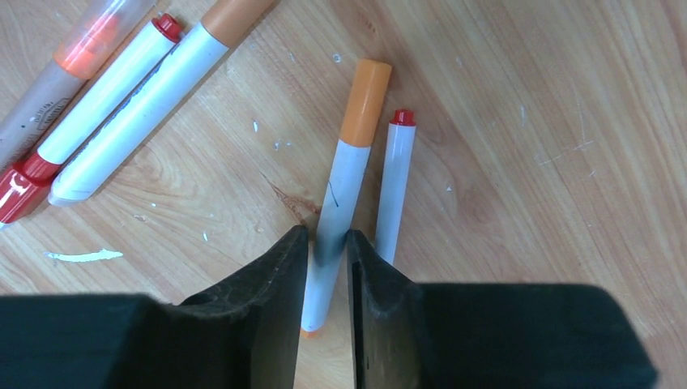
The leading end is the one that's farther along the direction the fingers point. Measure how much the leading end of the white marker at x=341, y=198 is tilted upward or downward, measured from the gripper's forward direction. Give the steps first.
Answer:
Ends: upper x=375, y=61; lower x=306, y=337
Axis, lower to upper (right, down, forward): [0.23, -0.91, -0.33]
Fingers: [0.00, -0.77, 0.64]
Result: 60 degrees up.
